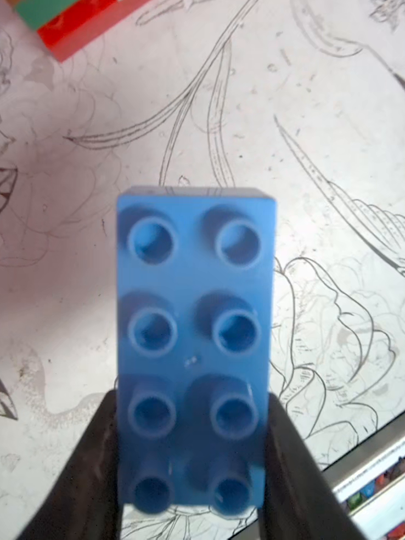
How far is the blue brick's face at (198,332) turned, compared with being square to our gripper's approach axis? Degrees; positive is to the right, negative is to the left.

0

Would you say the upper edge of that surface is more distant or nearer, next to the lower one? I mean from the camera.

nearer

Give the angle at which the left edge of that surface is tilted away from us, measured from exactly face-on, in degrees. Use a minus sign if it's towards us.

0

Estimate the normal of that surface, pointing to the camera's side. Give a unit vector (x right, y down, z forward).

x=0.02, y=0.24, z=-0.97

